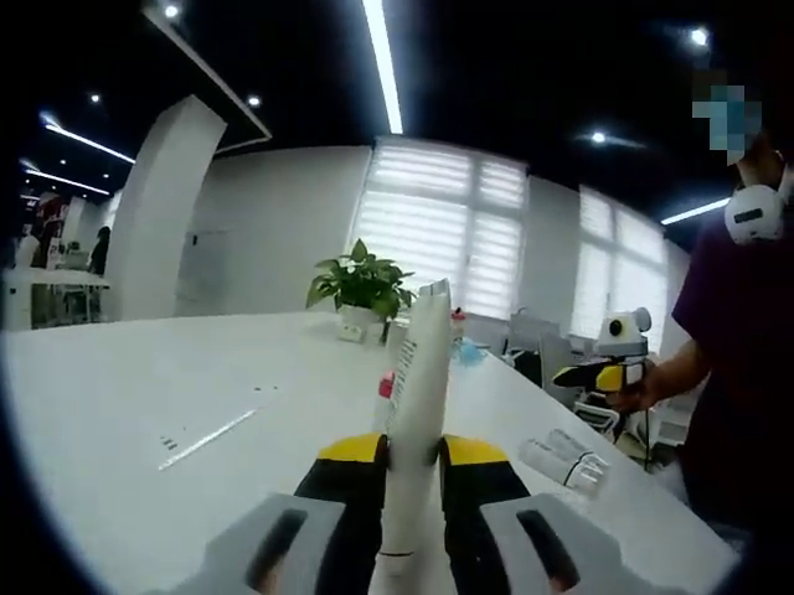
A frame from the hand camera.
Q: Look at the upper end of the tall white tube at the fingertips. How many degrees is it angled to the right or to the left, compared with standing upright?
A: 4° to the left
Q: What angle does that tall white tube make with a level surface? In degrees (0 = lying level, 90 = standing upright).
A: 82°
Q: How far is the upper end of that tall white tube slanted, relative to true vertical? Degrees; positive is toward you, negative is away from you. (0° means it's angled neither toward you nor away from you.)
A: -7
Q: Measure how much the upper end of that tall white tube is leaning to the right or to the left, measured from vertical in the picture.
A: 9° to the right
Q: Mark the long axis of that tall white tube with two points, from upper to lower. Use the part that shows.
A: column 436, row 281 and column 392, row 573
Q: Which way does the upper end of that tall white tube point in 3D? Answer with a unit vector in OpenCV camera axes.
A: x=0.13, y=-0.98, z=0.14
